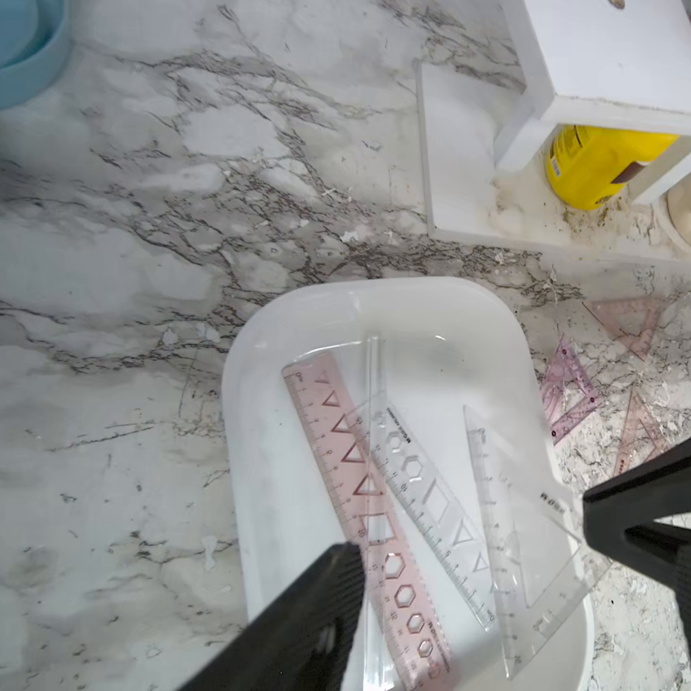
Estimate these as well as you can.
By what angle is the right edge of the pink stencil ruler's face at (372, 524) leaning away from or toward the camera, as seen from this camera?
away by 9 deg
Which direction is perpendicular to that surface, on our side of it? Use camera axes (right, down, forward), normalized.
[0.10, -0.25, -0.96]
